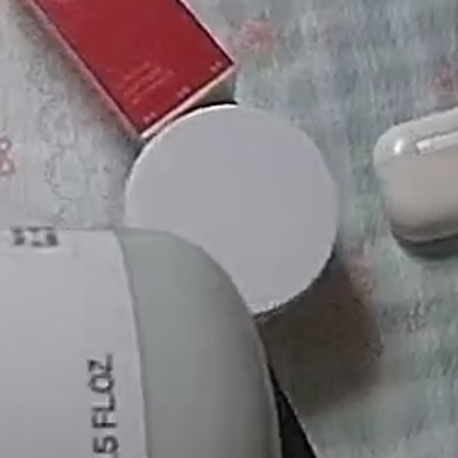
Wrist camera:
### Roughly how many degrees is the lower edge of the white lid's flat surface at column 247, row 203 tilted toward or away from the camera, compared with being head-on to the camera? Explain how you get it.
Normal (right, down, forward): x=0.05, y=-0.21, z=-0.98
Result: toward by 13°

